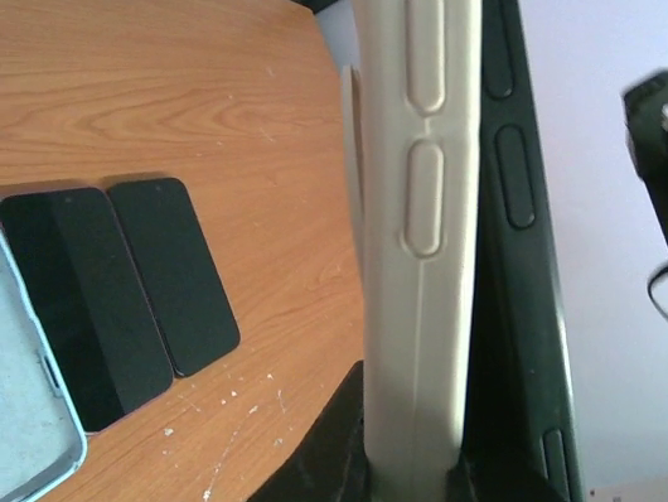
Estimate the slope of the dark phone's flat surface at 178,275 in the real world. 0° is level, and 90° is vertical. 2 deg
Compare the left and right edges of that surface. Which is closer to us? left
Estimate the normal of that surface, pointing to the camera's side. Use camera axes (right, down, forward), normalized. x=0.82, y=-0.29, z=-0.50
